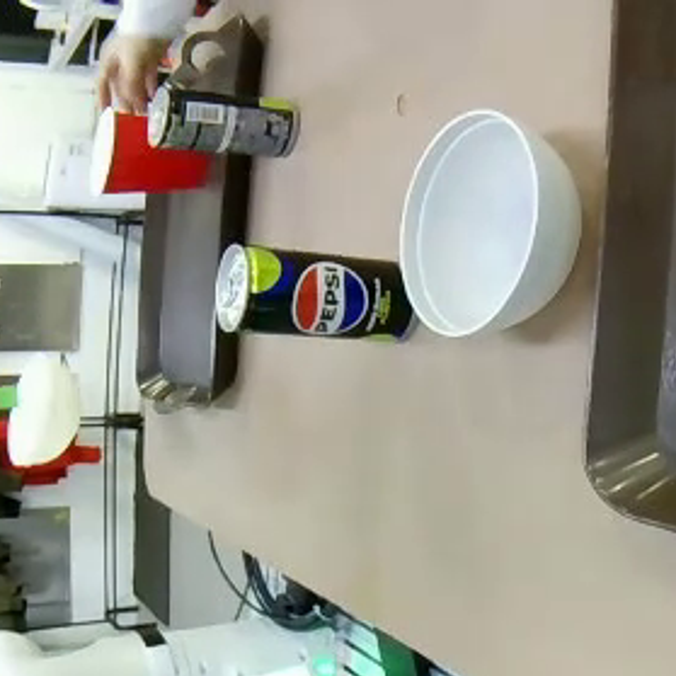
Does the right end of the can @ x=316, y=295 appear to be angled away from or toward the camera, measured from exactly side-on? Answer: away
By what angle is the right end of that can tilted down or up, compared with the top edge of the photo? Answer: 4° down
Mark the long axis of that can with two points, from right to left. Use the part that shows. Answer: x=415, y=304 and x=217, y=289
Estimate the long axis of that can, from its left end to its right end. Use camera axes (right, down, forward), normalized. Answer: x=0.90, y=0.06, z=0.43
